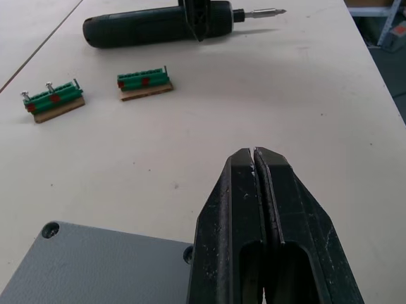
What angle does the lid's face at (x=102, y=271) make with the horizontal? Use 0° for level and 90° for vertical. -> 1°.
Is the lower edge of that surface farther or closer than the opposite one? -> Closer.
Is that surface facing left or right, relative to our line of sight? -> Left.
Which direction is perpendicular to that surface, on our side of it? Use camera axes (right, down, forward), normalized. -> x=-0.09, y=-0.62, z=-0.78
